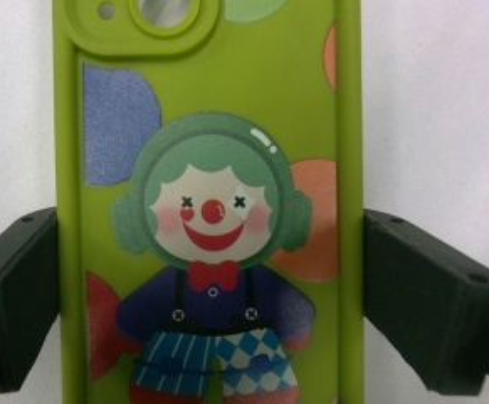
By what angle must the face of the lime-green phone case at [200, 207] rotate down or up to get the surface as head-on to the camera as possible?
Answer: Turn it up by 3 degrees.
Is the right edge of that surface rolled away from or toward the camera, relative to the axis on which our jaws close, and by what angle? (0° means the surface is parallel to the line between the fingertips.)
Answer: Toward by 2 degrees.
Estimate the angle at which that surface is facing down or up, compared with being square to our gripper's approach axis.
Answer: Up by 17 degrees.
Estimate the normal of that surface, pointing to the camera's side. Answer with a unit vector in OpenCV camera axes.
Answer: [0.15, 0.03, -0.99]
